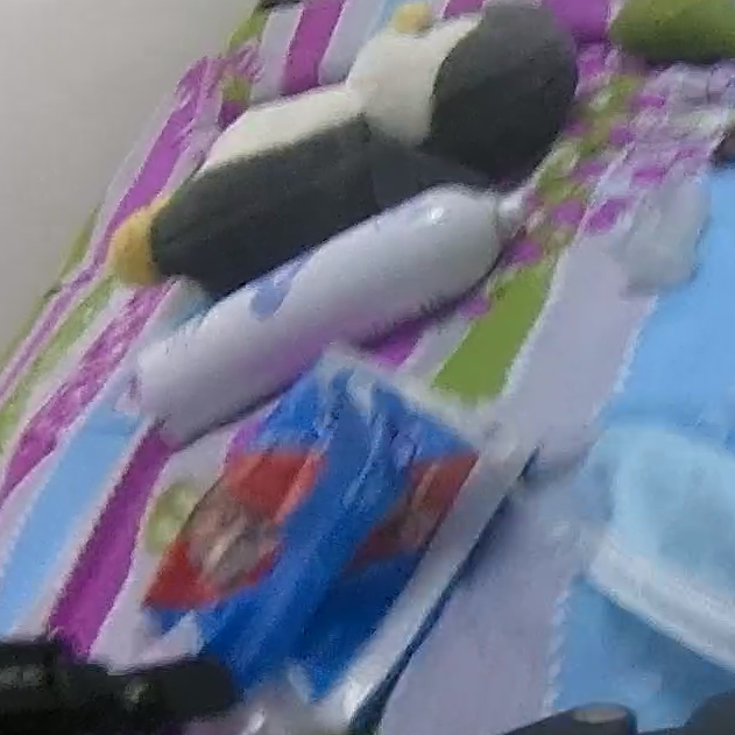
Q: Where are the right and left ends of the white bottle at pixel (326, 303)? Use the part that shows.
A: (520, 201) and (144, 419)
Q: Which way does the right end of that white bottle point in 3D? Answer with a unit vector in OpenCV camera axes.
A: x=0.88, y=-0.47, z=-0.08
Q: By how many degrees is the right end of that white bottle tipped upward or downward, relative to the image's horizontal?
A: 30° up.
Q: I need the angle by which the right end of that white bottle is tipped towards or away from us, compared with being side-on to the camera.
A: 6° towards.
